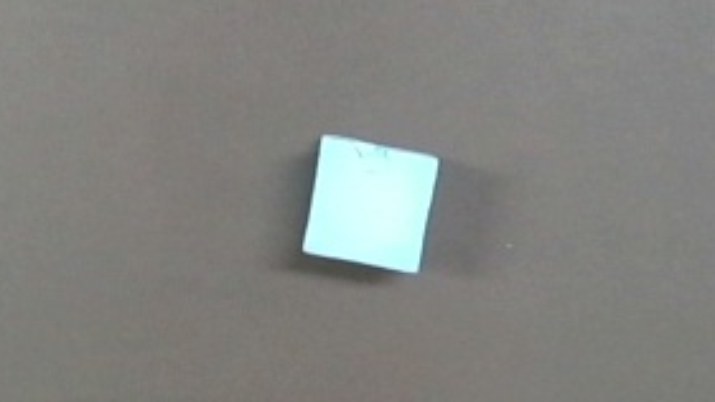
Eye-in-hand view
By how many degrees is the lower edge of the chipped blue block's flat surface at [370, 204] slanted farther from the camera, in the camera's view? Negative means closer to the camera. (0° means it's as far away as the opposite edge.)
8

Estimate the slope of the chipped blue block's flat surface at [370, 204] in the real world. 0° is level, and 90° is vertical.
2°.

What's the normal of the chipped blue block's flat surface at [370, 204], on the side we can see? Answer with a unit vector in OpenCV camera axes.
(-0.02, 0.13, -0.99)

